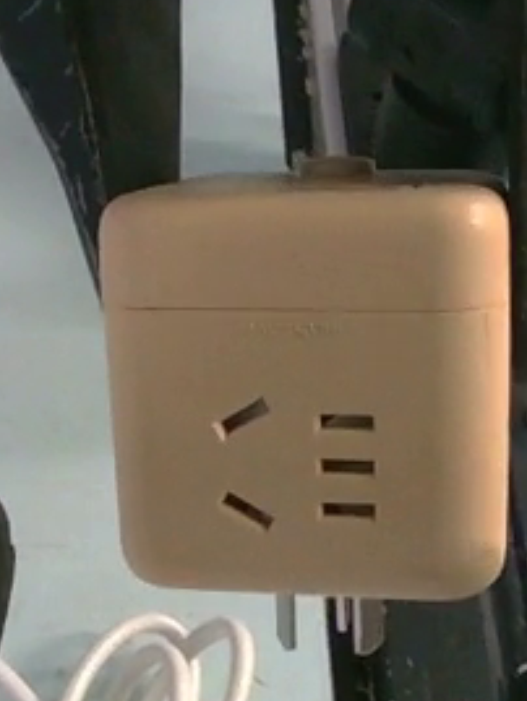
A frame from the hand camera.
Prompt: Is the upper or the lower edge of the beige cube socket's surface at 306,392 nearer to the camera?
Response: upper

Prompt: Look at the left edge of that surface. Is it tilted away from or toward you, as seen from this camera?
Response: away

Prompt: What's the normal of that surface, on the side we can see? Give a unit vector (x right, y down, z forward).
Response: x=-0.20, y=0.21, z=-0.96

